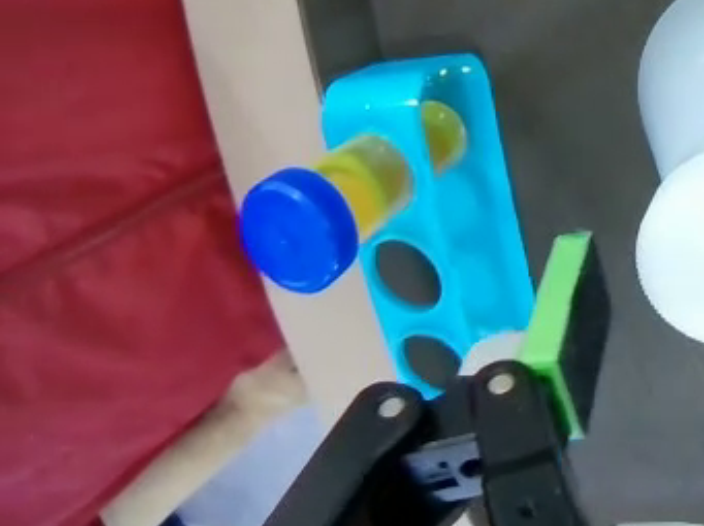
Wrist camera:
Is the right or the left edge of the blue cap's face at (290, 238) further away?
Left.
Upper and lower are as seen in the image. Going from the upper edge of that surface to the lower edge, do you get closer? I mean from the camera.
No.
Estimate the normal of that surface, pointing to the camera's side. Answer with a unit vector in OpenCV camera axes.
x=-0.34, y=0.39, z=-0.85
